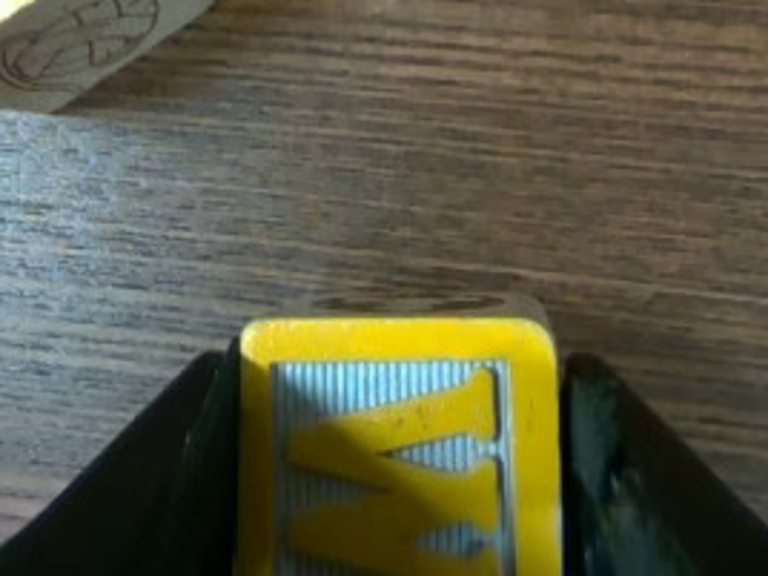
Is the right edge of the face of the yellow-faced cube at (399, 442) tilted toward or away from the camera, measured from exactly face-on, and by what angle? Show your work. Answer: Normal (right, down, forward): x=-0.09, y=0.14, z=-0.99
Result: 4 degrees toward
